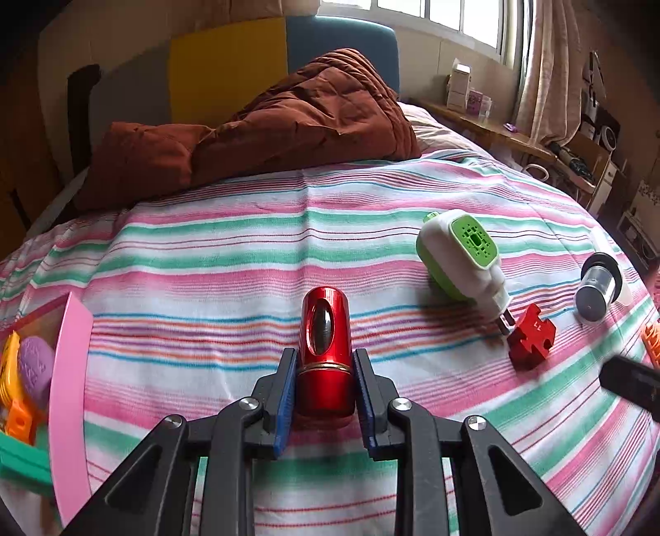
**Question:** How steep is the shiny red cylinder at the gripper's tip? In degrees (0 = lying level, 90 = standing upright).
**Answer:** 1 degree.

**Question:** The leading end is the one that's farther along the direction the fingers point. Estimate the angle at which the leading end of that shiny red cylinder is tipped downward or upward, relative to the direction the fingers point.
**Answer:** 36 degrees up.

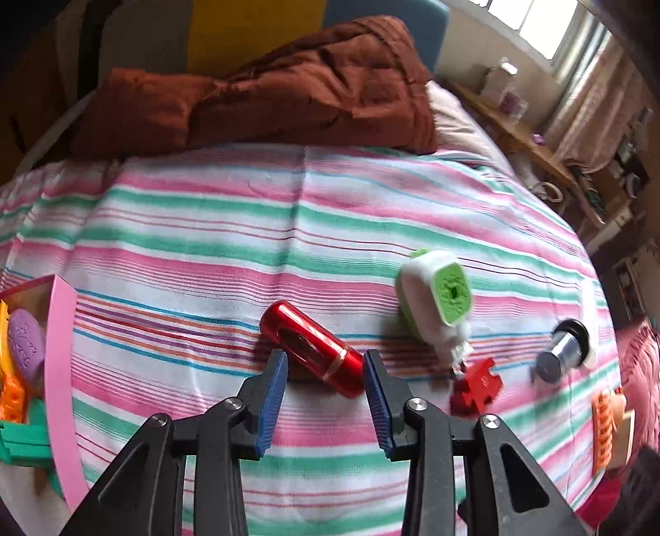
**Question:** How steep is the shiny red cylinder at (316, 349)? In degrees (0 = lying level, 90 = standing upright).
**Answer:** 0 degrees.

